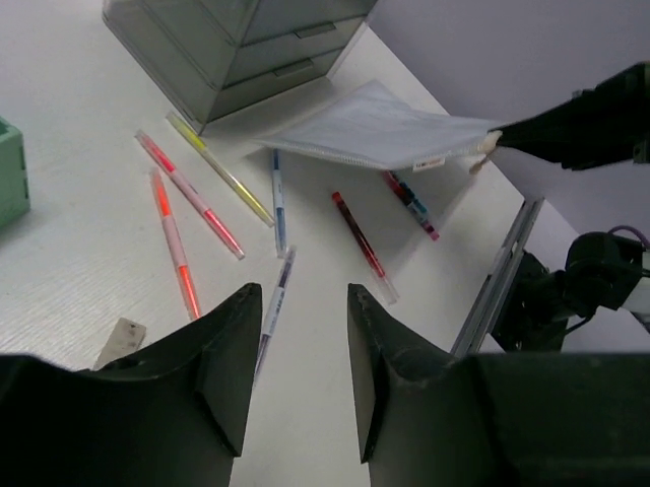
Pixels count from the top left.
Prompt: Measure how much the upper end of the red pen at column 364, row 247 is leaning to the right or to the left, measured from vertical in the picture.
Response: 29 degrees to the left

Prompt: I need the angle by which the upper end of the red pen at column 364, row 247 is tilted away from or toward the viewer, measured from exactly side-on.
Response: 6 degrees away from the viewer

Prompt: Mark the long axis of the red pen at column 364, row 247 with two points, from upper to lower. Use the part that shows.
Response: column 335, row 192 and column 395, row 302

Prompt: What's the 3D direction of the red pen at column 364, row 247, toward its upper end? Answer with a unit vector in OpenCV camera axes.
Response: x=-0.46, y=-0.87, z=0.15

